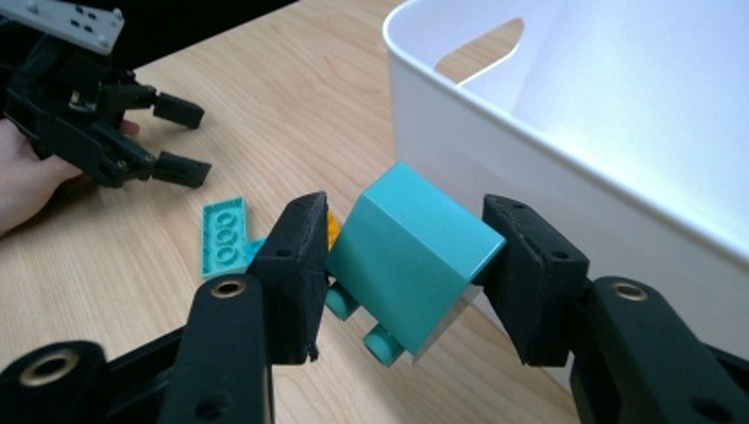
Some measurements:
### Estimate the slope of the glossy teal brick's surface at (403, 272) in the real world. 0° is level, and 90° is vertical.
50°

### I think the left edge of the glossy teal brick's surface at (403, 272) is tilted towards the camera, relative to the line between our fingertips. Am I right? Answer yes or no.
no

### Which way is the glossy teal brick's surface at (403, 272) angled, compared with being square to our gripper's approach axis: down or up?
up

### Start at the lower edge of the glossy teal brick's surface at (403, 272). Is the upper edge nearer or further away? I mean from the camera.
nearer

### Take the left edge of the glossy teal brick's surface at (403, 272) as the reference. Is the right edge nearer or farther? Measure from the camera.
nearer

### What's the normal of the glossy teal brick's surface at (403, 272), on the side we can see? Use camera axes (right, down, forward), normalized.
x=-0.51, y=0.09, z=-0.85

